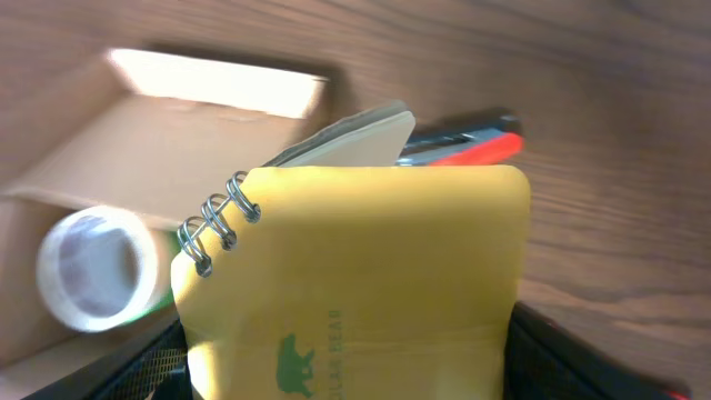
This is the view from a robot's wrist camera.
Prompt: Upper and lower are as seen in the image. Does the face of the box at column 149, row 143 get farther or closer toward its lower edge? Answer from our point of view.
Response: closer

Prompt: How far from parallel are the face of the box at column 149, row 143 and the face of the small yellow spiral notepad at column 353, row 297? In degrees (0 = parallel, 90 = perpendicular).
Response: 54 degrees

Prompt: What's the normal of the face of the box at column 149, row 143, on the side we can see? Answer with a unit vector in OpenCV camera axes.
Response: x=0.04, y=-0.67, z=-0.75

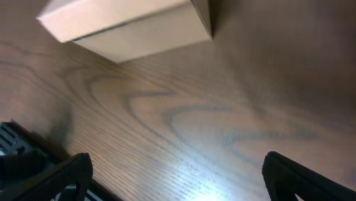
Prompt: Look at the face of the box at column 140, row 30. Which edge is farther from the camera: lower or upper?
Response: lower

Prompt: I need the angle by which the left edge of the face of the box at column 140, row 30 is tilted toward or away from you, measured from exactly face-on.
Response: 2 degrees toward

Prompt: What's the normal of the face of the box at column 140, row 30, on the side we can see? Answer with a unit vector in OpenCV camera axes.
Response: x=0.08, y=0.99, z=-0.14

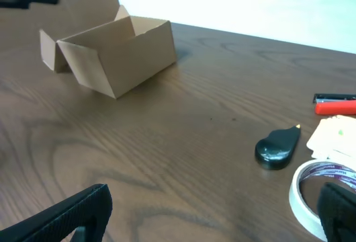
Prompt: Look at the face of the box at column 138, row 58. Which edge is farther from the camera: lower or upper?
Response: lower

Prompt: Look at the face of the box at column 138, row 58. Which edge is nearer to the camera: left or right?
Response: left

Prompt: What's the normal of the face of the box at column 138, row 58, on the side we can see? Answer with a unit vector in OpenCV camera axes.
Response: x=0.77, y=0.36, z=-0.53

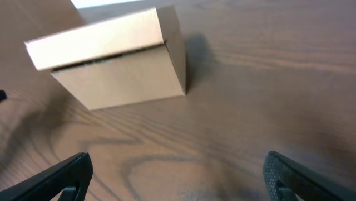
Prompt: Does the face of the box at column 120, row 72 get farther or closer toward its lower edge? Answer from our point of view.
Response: farther

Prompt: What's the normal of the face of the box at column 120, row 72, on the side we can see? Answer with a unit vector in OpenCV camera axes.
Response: x=-0.01, y=0.79, z=-0.62

